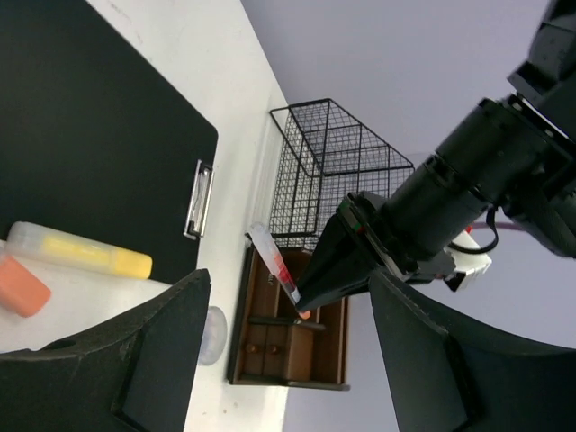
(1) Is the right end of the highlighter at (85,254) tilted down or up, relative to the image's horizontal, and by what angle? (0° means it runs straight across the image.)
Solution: down by 14 deg
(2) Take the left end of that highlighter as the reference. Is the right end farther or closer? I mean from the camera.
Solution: farther
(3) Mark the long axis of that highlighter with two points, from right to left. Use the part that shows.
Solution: (151,270) and (7,235)
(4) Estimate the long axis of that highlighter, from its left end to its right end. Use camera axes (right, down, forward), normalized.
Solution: (0.46, 0.32, 0.83)
